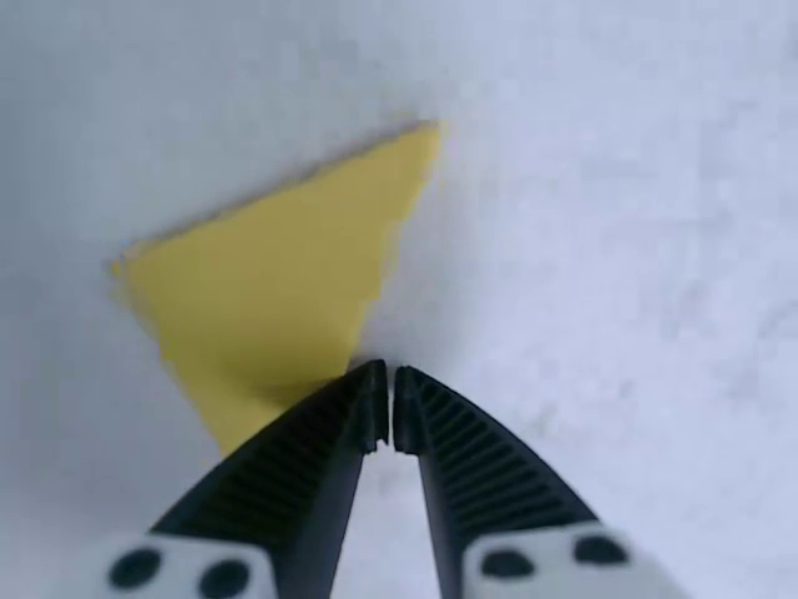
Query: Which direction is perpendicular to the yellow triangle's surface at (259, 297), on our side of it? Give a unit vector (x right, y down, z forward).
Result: (-0.05, 0.42, -0.91)
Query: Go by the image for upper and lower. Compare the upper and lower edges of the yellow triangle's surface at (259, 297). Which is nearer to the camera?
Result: The upper edge
